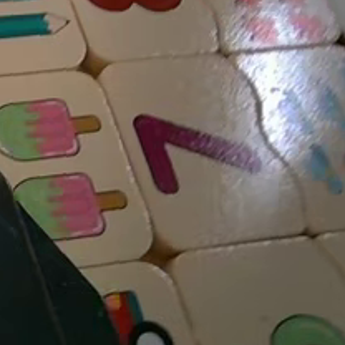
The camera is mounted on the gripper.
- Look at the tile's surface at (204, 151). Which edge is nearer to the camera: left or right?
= Left
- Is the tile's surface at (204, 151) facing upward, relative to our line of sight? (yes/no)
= Yes
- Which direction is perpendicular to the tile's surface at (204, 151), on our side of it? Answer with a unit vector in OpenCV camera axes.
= x=0.46, y=-0.39, z=-0.80
